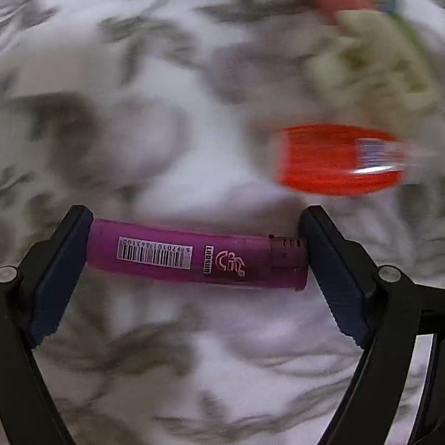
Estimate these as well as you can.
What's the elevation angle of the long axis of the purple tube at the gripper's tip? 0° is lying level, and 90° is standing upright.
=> 4°
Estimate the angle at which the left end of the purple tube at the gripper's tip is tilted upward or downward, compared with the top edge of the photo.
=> up by 6°
